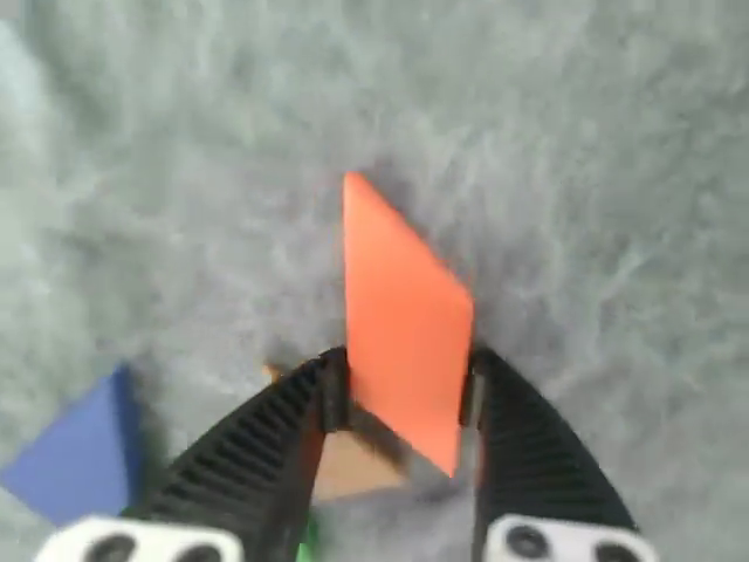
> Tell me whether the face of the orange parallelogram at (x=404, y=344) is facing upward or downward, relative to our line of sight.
down
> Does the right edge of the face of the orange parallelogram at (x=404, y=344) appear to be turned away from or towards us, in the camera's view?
towards
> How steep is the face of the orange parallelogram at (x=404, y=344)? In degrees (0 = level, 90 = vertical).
13°
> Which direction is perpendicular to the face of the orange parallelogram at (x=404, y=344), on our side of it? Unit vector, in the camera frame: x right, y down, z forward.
[-0.26, 0.40, -0.88]
